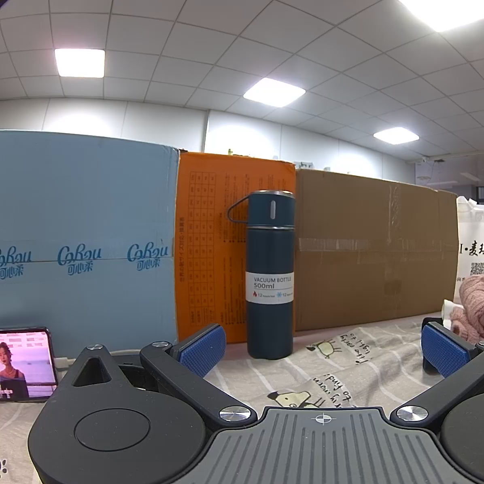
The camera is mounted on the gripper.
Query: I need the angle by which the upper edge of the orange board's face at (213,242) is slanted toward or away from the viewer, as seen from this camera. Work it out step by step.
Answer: Normal (right, down, forward): x=0.28, y=0.00, z=-0.96
Result: 0°
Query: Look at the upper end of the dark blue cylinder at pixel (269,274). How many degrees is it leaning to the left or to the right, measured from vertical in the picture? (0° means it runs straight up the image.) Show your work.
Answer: Ends: upper (272,190); lower (269,359)
Result: 1° to the right
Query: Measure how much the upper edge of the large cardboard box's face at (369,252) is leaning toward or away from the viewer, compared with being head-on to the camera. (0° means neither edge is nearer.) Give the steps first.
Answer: Normal (right, down, forward): x=0.20, y=0.03, z=-0.98
Result: 4° toward the viewer
